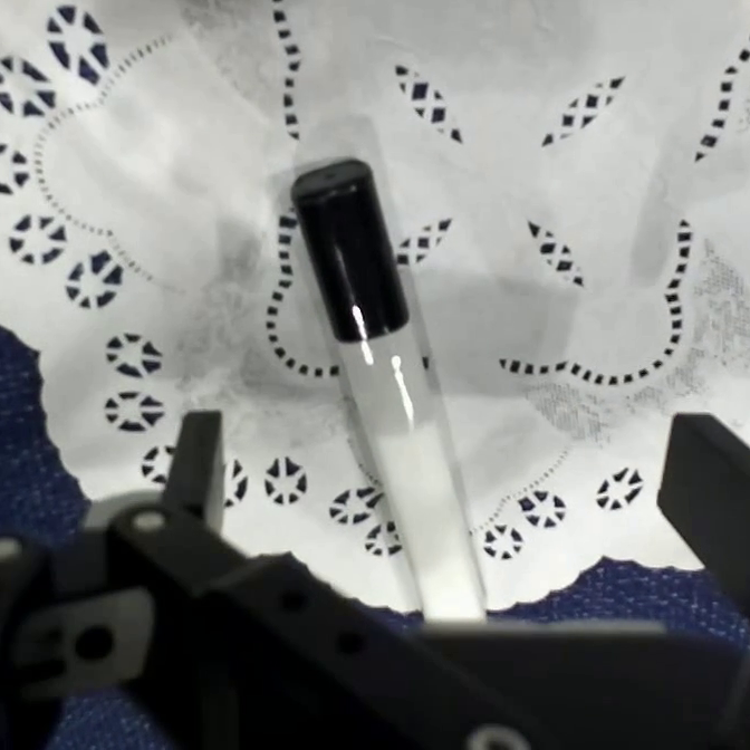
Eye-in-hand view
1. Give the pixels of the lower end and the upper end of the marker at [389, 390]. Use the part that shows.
[462, 624] and [320, 168]
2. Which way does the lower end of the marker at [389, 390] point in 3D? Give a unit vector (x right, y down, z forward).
x=0.25, y=0.78, z=0.57
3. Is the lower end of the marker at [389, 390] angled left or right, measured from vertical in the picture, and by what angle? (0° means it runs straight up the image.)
Right by 17 degrees.
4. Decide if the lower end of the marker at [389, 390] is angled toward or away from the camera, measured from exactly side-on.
Away from the camera.
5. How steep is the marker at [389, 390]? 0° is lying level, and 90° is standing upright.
4 degrees.
